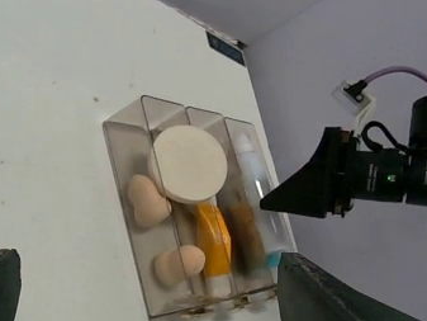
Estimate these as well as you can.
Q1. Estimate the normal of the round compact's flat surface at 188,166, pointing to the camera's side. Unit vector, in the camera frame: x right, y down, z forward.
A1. [0.43, -0.35, -0.83]

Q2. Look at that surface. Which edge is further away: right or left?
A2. The right edge.

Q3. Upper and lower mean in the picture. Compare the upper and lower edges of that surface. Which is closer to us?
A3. The lower edge.

